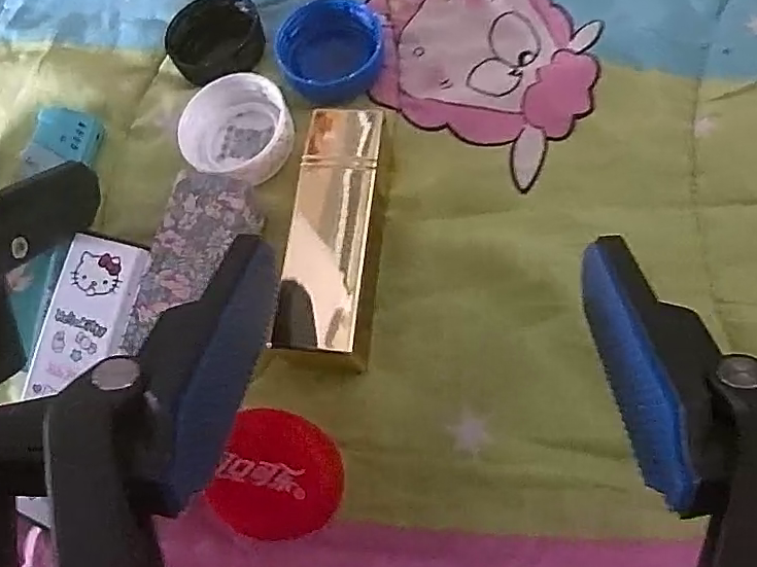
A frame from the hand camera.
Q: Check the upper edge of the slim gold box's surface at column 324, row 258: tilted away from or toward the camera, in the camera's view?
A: Away
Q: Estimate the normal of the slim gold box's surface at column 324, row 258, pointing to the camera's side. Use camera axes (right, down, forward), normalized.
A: (-0.06, -0.31, -0.95)
